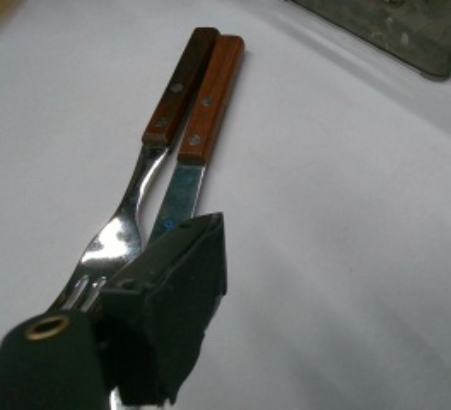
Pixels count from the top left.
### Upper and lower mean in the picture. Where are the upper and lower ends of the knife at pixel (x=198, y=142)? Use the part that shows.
(x=235, y=35) and (x=162, y=246)

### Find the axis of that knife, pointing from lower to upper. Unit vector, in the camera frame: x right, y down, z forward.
x=0.21, y=-0.84, z=0.51

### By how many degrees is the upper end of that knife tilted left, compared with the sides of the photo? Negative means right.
-19

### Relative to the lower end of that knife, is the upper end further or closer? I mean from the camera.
Further

